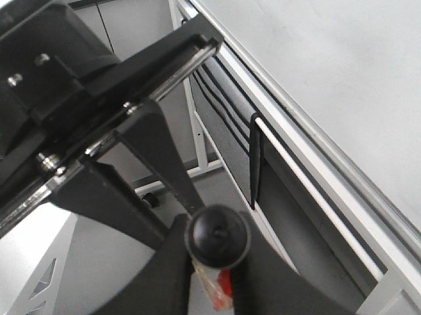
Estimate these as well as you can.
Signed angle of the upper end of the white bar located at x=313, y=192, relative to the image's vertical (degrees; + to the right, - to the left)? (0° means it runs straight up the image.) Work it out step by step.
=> Ends: upper x=256, y=118; lower x=382, y=279
Result: -38
